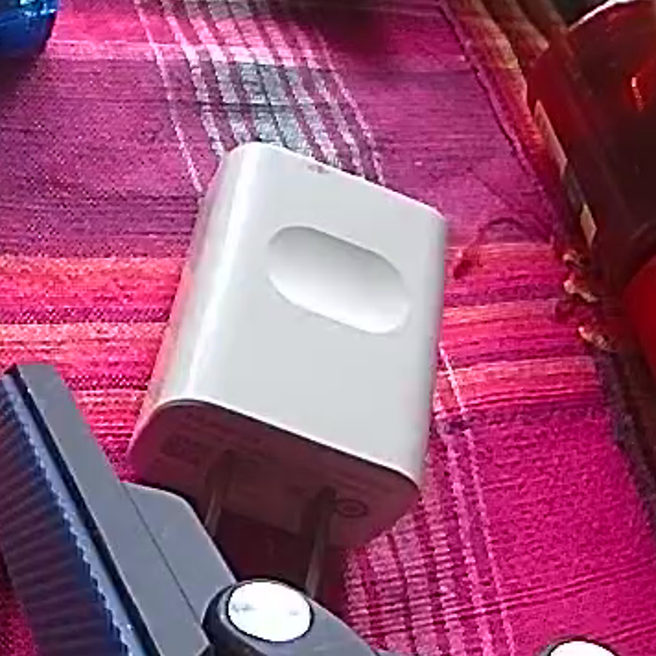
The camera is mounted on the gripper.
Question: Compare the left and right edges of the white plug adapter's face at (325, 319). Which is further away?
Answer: Right

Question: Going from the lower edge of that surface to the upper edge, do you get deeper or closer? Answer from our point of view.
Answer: Deeper

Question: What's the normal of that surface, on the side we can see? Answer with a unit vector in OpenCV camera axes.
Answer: (0.41, -0.52, -0.75)

